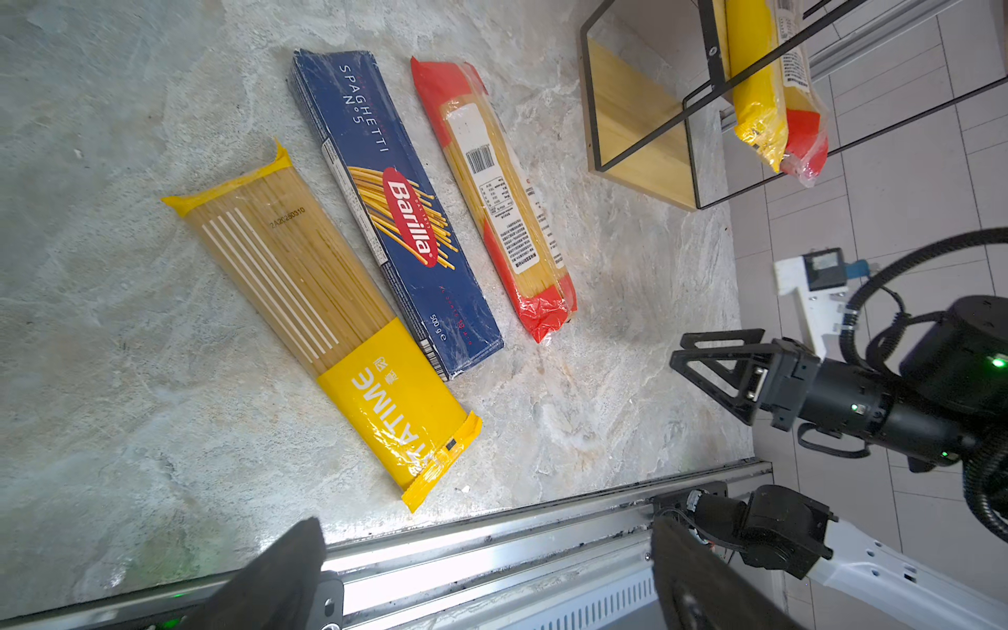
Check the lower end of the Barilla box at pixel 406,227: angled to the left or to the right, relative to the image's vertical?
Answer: Right
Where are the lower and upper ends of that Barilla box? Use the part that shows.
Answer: 472,366 and 317,41
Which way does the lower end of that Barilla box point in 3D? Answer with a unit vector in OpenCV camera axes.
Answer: (0.42, 0.89, 0.15)
